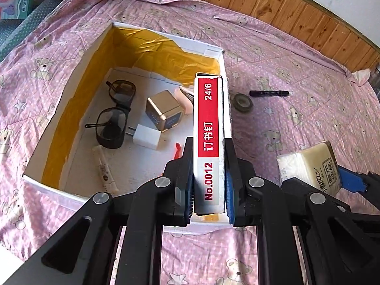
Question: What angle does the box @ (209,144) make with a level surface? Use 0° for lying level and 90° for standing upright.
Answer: 27°

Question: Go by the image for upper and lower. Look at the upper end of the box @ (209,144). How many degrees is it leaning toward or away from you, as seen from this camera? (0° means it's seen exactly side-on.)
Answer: 1° away

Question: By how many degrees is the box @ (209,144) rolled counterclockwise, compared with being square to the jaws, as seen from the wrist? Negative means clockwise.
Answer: 0

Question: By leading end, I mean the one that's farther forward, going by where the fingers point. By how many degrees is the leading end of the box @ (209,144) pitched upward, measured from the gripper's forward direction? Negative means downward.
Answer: 58

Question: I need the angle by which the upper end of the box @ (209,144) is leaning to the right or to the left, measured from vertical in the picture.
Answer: 0°

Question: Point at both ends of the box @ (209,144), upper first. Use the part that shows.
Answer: (209,73) and (209,214)

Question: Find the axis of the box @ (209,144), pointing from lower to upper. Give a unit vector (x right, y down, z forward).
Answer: x=0.01, y=-1.00, z=0.03

